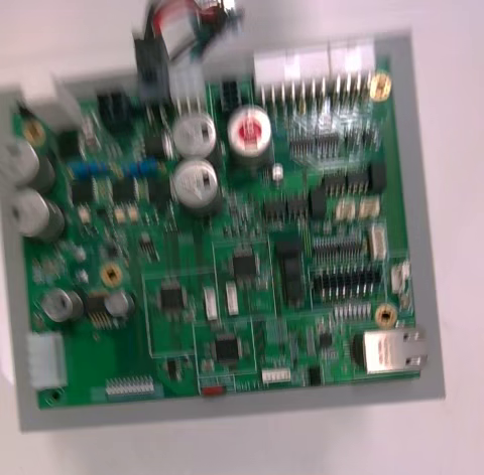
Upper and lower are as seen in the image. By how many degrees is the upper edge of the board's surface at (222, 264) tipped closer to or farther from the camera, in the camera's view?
farther from the camera by 7°
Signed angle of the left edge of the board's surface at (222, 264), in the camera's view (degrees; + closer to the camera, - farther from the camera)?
-6
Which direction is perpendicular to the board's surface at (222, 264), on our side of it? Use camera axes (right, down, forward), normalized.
(-0.05, -0.18, -0.98)
